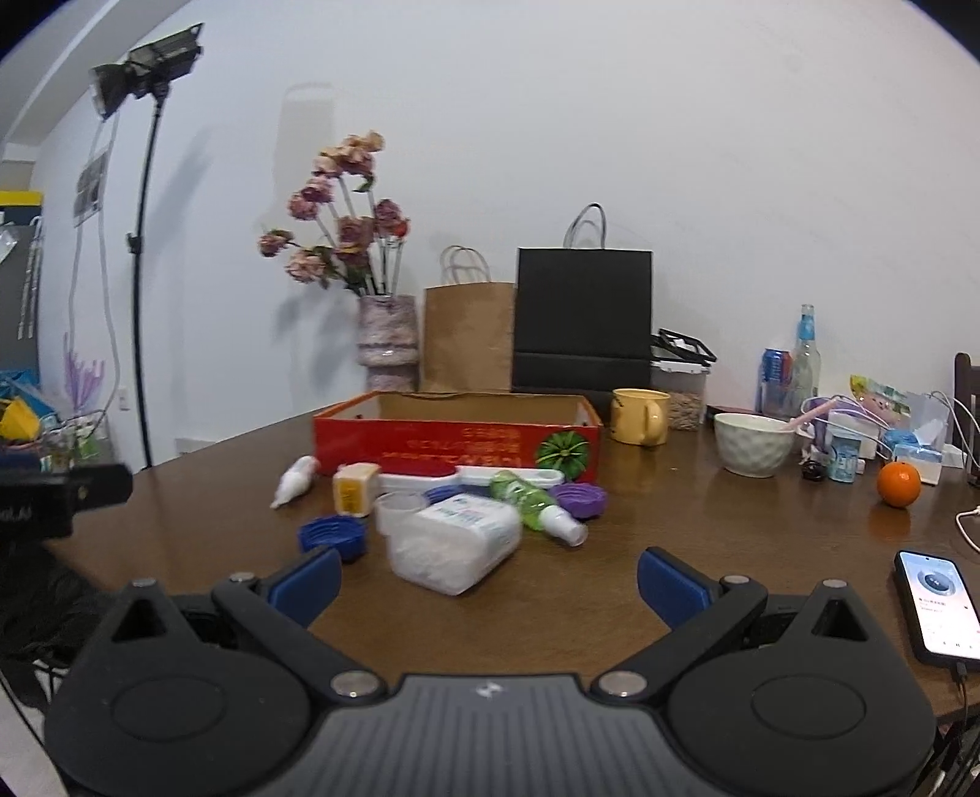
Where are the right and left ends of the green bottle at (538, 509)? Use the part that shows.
(583, 542) and (493, 476)

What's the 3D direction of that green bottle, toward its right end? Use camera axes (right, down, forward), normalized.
(0.49, 0.23, -0.84)

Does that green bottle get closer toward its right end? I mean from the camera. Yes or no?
yes

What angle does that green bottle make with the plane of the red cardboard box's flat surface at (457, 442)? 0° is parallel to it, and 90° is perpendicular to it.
54°

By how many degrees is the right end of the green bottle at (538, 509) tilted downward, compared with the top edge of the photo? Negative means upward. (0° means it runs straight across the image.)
36

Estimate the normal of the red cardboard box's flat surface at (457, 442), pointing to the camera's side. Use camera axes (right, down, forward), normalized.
(-0.10, 0.15, -0.98)

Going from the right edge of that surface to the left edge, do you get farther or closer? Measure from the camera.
farther

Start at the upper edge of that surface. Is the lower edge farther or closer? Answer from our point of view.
farther

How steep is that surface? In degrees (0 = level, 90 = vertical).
90°

